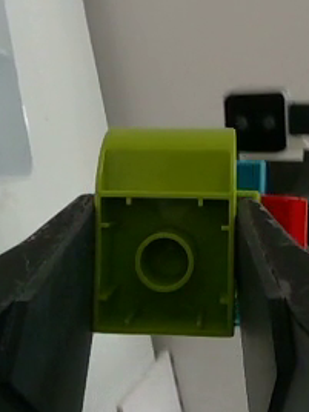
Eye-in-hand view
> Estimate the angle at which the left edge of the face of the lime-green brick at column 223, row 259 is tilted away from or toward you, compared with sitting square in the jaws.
away from me by 2°
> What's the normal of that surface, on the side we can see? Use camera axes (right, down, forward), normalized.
(-0.12, -0.07, -0.99)
